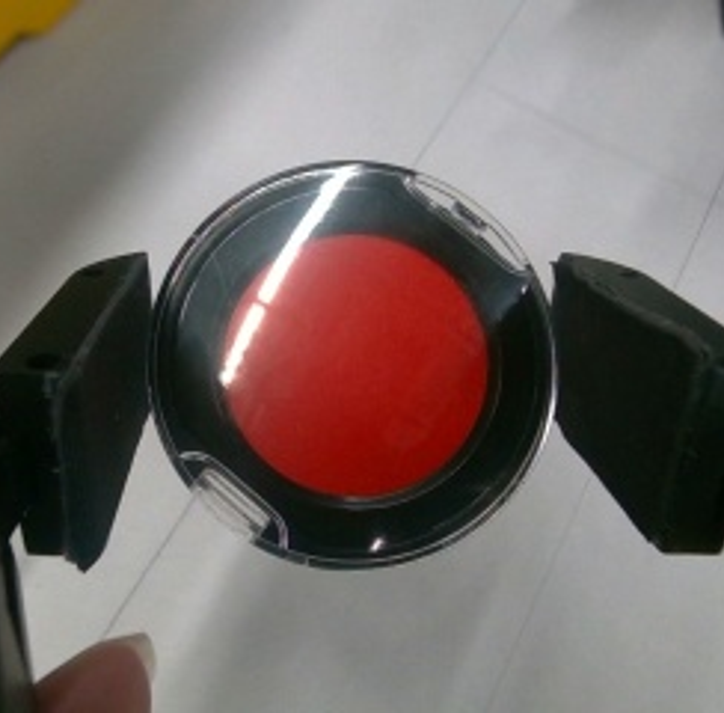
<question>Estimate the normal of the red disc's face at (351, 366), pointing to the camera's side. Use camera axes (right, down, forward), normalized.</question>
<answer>x=0.10, y=-0.15, z=-0.98</answer>
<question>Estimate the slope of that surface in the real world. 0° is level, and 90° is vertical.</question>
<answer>12°</answer>
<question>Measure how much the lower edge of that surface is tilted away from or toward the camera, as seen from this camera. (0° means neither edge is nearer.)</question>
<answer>toward by 8°</answer>
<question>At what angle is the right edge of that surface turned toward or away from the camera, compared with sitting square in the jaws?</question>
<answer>away by 1°</answer>
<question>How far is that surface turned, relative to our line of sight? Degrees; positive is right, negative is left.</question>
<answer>5</answer>
